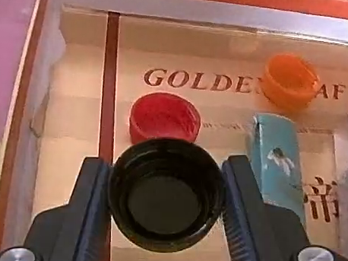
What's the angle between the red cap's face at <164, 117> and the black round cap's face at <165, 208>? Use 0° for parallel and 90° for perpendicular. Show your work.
Normal (right, down, forward): (0.19, -0.50, -0.85)
Other normal: (0.07, -0.20, -0.98)
Result: 20 degrees
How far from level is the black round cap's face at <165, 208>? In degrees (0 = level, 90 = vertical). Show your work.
Normal (right, down, forward): (0.07, -0.20, -0.98)
Up: (0.19, -0.58, -0.79)
Result: 26 degrees
